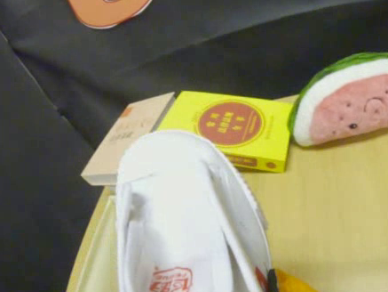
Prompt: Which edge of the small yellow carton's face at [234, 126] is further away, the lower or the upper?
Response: upper

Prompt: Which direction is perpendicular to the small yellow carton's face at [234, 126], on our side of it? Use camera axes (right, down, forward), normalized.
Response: (-0.15, -0.64, -0.75)

